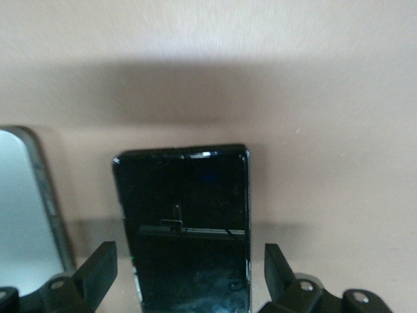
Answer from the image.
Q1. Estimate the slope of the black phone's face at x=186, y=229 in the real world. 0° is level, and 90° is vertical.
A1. 2°

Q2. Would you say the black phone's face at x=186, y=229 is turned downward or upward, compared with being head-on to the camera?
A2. downward

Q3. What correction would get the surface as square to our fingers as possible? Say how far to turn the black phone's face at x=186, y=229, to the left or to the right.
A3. turn it 3° to the right

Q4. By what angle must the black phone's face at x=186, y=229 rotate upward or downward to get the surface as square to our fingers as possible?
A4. turn it 12° upward

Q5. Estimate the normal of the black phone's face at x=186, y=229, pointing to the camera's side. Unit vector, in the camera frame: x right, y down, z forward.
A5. x=-0.04, y=0.32, z=-0.95

